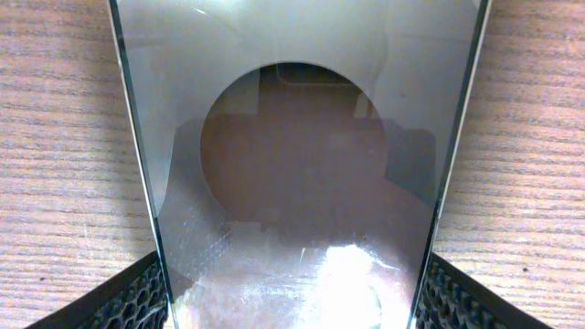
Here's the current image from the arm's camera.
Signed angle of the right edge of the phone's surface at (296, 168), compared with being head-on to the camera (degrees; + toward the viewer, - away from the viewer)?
-1
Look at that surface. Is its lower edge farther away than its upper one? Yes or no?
Yes
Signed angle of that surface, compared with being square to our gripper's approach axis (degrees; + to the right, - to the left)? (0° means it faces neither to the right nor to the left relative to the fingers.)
1
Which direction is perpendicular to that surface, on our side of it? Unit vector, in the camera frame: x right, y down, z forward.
x=0.00, y=0.32, z=-0.95
